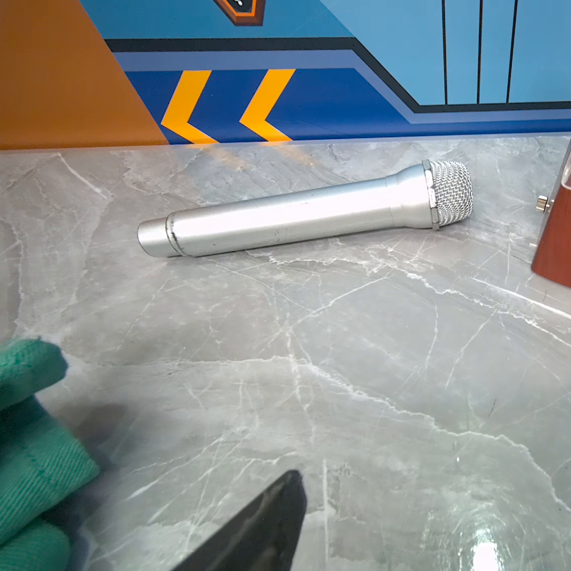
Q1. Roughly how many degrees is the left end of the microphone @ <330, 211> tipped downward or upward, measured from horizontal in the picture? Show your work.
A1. Ends: left <139, 243>; right <471, 187>
Result: down by 10°

